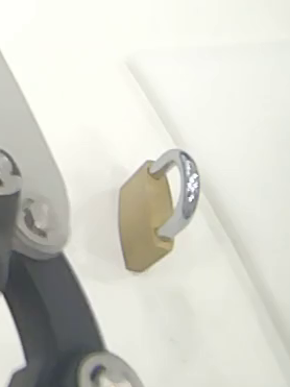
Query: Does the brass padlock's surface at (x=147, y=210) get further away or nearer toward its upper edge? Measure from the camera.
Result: further away
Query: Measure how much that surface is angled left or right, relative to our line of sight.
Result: left by 64 degrees
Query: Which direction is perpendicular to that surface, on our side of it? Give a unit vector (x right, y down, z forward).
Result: x=-0.89, y=-0.18, z=-0.42
